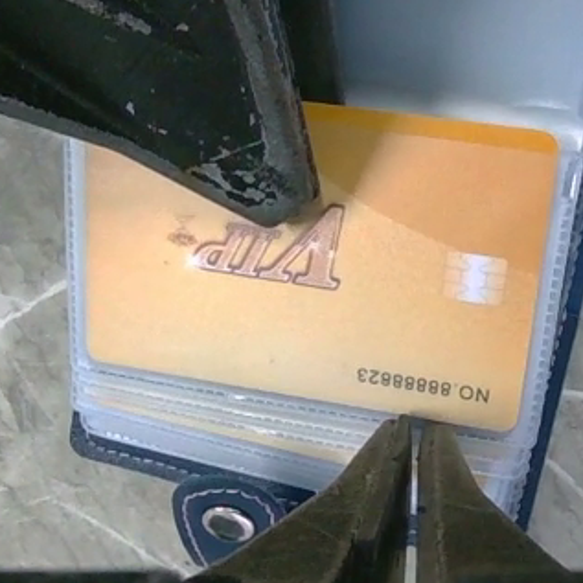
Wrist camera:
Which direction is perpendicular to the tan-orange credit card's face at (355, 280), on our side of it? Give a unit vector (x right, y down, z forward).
x=-0.32, y=0.20, z=-0.93

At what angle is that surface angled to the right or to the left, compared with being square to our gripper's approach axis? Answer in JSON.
{"direction": "left", "degrees": 9}

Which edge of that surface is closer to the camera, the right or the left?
the right edge

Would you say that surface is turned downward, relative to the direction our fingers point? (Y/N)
N

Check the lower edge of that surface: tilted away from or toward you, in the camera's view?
away

